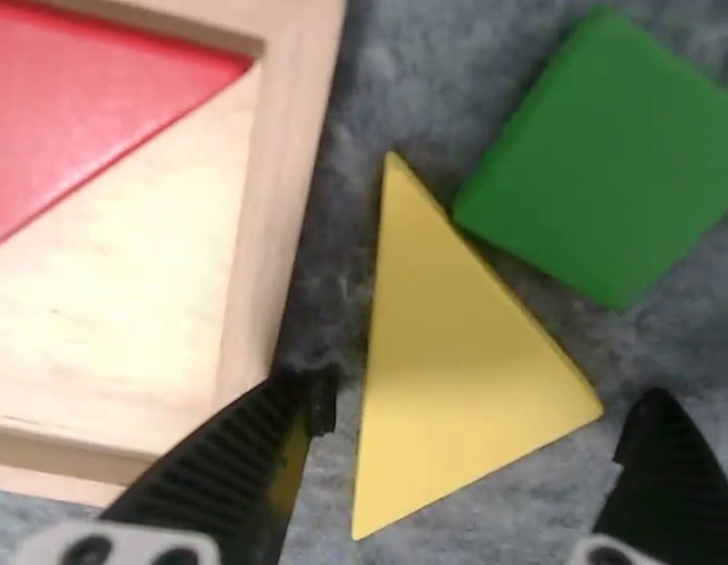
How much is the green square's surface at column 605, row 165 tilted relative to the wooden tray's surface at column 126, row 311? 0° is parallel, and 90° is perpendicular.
1°
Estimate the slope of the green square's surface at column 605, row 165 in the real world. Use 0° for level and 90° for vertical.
1°
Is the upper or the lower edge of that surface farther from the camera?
the lower edge
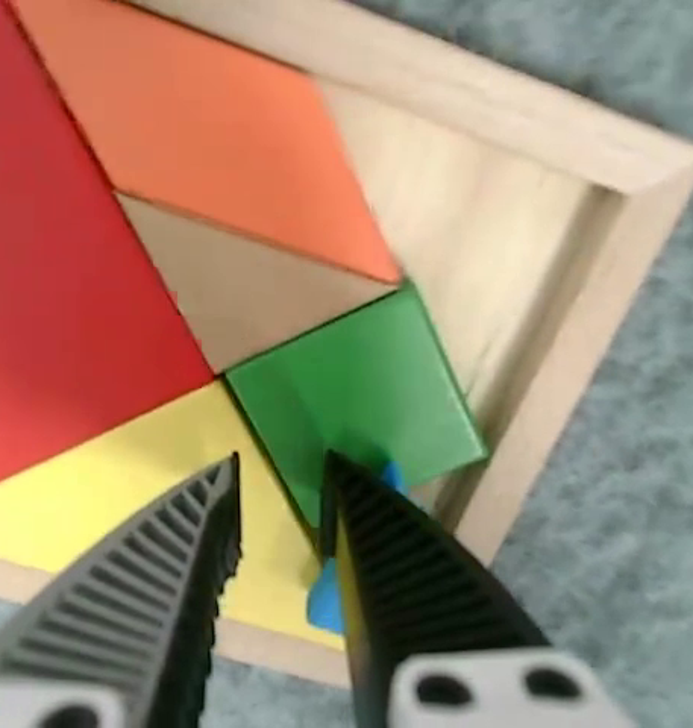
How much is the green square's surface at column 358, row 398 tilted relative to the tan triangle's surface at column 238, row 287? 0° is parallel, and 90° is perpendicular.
1°
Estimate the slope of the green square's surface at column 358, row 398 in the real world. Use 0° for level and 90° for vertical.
4°
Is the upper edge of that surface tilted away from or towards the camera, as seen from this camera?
towards the camera
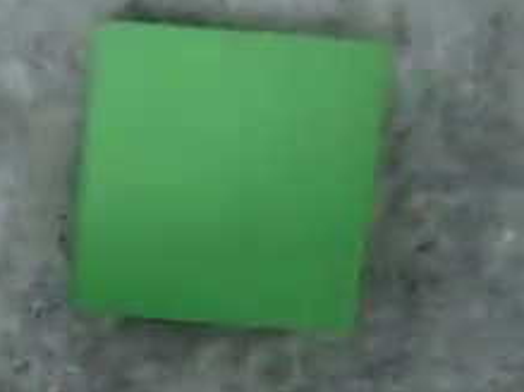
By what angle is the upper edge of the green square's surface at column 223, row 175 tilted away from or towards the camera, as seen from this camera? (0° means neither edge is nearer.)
2° towards the camera
